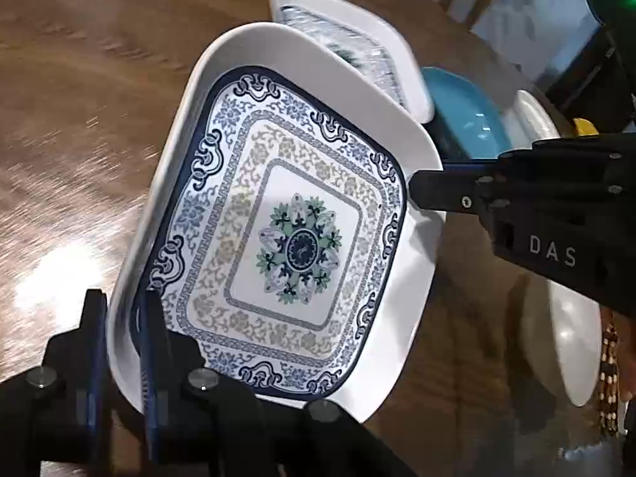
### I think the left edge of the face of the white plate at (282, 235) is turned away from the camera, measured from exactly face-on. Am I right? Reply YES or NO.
NO

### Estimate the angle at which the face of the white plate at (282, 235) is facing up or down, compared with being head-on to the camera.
3° down

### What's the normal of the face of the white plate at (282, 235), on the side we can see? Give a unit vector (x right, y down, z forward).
x=0.64, y=0.05, z=-0.77

